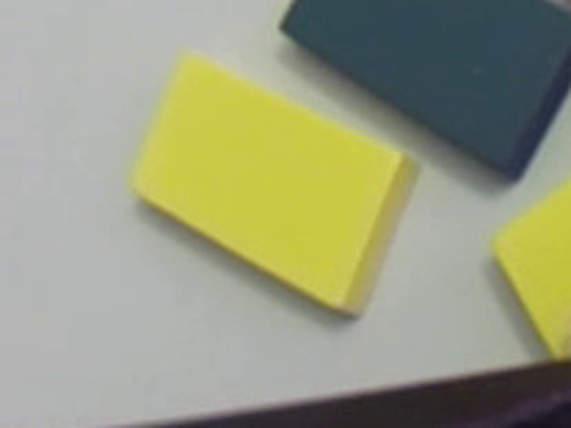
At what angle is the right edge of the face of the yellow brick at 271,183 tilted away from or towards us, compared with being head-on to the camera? 35° towards us
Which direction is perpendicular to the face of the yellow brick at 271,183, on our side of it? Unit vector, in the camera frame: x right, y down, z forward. x=-0.55, y=-0.19, z=-0.81
